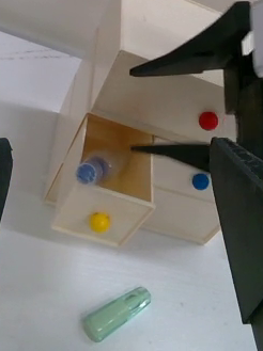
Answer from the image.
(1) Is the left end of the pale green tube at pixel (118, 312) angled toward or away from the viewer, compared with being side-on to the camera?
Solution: toward the viewer
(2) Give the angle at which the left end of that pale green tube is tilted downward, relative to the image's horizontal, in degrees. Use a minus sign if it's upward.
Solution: 34
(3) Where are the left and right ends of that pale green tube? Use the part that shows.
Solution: (86, 334) and (148, 291)
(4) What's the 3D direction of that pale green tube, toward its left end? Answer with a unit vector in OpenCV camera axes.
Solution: [-0.69, 0.26, -0.67]
